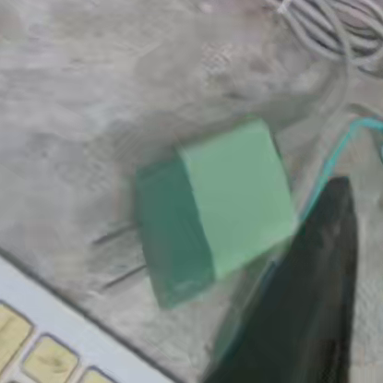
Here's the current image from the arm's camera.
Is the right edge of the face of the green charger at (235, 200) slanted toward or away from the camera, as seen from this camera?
Away from the camera.
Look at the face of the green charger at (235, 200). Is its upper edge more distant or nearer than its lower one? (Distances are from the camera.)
More distant.
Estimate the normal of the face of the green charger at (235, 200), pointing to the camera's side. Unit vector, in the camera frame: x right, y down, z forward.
[0.20, -0.21, -0.96]
